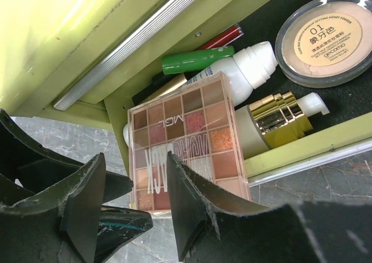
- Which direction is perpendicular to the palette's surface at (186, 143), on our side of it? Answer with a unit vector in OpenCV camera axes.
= x=-0.50, y=-0.21, z=-0.84
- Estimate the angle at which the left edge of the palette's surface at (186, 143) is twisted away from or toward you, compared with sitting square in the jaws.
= away by 41°
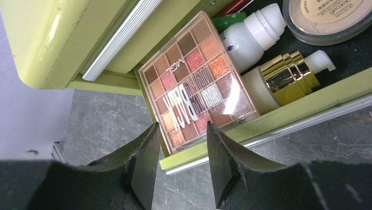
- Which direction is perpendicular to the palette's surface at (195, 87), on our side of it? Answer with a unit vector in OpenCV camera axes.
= x=-0.59, y=0.03, z=-0.81
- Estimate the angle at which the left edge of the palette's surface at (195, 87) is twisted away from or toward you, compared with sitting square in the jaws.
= away by 36°
